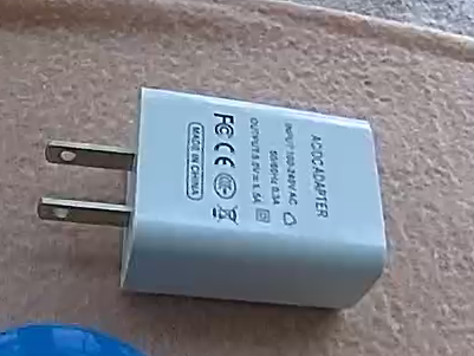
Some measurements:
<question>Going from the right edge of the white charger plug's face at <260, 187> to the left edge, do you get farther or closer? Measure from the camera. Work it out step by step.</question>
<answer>Normal (right, down, forward): (0.24, -0.53, -0.81)
Result: Closer.</answer>
